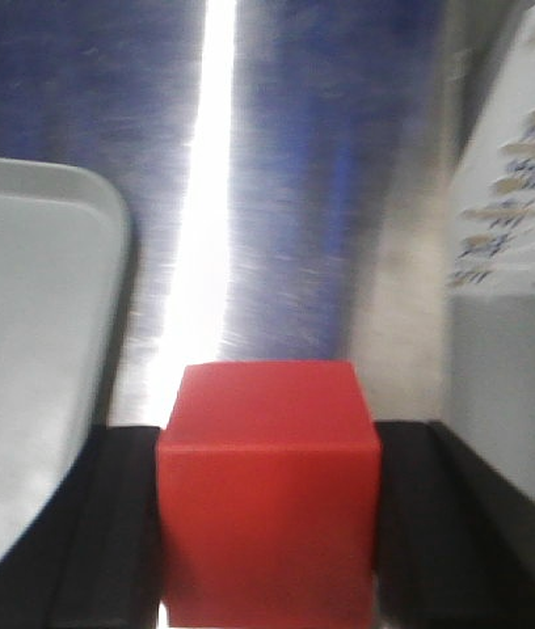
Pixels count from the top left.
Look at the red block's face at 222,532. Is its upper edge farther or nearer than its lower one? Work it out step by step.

Normal (right, down, forward): [0.06, 0.34, -0.94]
Result: nearer

